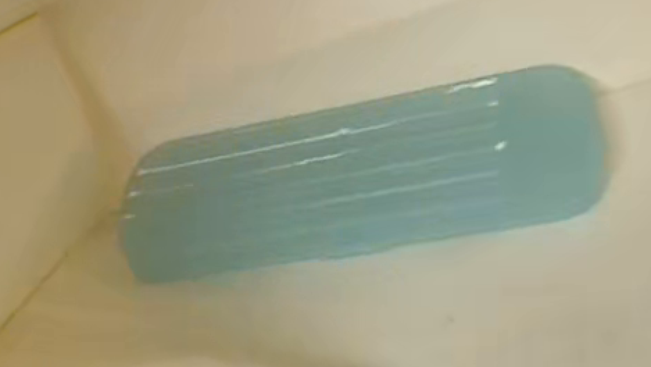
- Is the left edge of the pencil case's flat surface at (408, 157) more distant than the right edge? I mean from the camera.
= yes
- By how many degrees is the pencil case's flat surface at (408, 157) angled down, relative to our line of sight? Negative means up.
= -30
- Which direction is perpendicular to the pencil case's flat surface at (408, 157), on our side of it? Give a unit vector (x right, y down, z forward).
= (-0.25, -0.47, -0.84)
